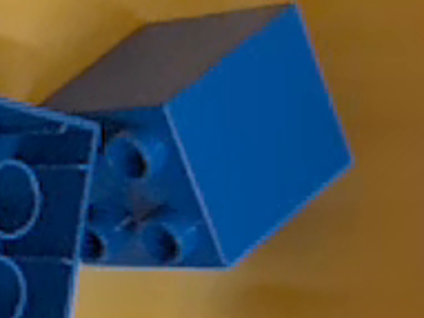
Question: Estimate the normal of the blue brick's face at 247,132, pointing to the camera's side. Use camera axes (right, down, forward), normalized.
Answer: x=0.76, y=-0.04, z=-0.64

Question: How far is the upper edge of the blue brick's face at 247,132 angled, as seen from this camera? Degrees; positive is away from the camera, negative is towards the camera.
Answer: 5

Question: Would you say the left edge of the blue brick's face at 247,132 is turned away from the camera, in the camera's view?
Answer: No.

